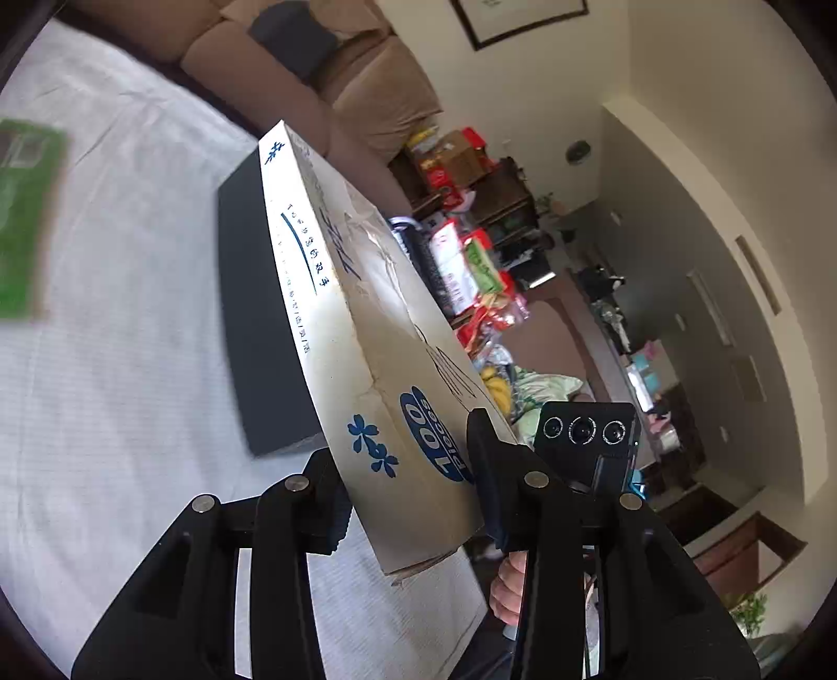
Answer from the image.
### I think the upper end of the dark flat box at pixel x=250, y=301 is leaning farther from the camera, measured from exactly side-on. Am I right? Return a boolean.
true

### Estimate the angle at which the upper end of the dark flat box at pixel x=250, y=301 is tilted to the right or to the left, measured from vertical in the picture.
left by 9 degrees

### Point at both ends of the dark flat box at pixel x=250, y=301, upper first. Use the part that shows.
x=238, y=149 and x=286, y=449

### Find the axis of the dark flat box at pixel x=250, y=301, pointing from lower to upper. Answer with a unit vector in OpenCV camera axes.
(-0.37, -0.88, 0.28)

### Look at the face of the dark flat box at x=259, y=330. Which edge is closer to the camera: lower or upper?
lower

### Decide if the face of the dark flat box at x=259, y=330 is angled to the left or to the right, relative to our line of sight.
left

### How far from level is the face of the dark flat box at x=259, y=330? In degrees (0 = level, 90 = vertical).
90 degrees

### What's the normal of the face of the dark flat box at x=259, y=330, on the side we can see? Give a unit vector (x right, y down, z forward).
(-0.42, -0.11, -0.90)

